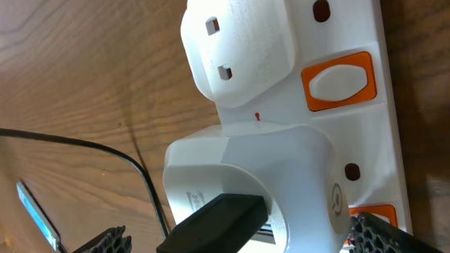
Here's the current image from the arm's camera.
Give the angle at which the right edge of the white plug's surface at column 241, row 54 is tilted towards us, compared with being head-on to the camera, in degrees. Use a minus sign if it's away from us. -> 33
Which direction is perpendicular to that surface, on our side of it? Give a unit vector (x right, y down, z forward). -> (-0.59, 0.29, -0.76)
